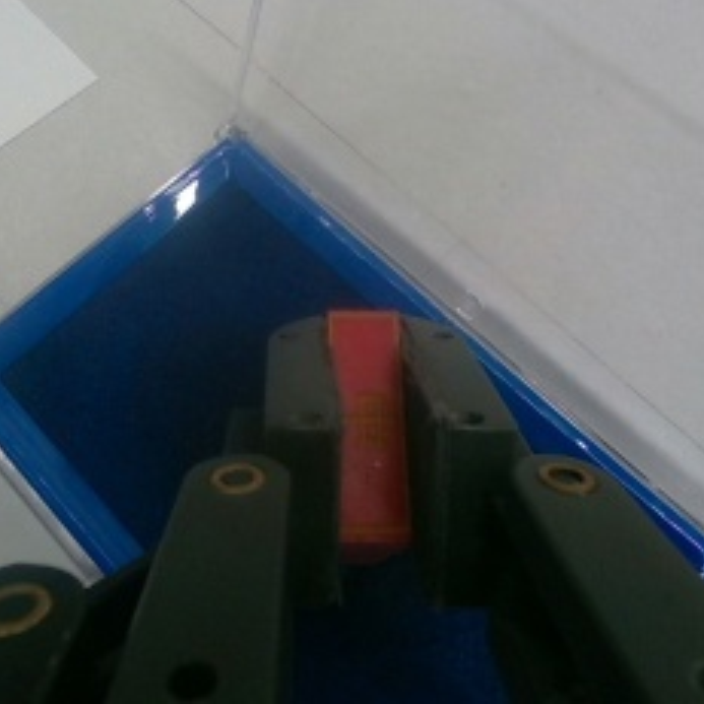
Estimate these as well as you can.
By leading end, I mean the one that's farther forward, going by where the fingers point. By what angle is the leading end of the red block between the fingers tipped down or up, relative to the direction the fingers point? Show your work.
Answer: Ends: upper (364, 310); lower (382, 558)
Axis, lower to upper (right, down, forward): [-0.05, -0.88, 0.48]
Fingers: [-0.08, -0.33, 0.94]
Result: 42° up
